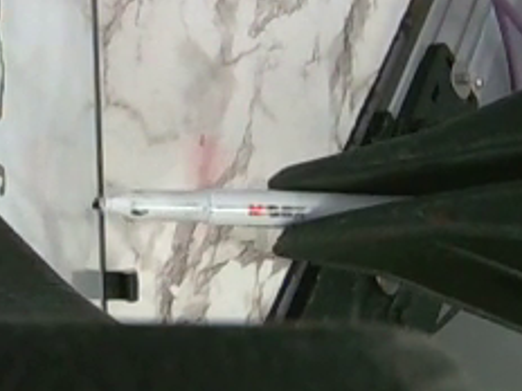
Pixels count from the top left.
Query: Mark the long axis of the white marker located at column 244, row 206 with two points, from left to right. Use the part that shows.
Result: column 104, row 207 and column 397, row 204
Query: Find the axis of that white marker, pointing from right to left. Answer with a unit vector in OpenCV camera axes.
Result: (-0.97, 0.04, -0.23)
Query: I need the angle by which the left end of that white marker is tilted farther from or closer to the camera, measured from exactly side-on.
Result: Closer by 13 degrees
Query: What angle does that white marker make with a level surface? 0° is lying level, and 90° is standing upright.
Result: 42 degrees
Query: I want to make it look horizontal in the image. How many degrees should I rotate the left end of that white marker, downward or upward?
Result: Turn it up by 1 degree
